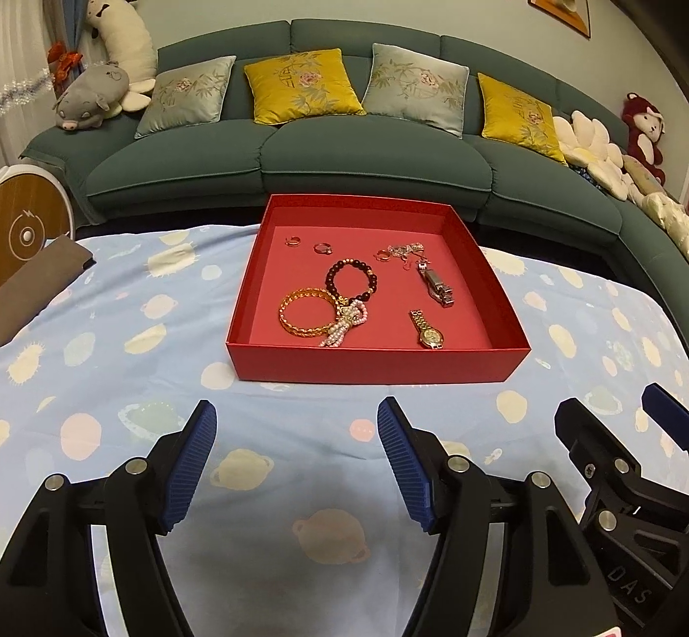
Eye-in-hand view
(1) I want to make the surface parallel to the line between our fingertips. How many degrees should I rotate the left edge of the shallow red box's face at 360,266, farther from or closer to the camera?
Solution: Turn it 3 degrees closer to the camera.
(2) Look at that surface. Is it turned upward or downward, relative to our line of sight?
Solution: Upward.
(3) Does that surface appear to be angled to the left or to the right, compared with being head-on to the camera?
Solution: To the right.
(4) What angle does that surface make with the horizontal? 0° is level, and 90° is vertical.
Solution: 0 degrees.
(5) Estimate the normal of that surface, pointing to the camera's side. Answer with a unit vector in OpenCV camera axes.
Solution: x=0.08, y=-0.67, z=-0.74
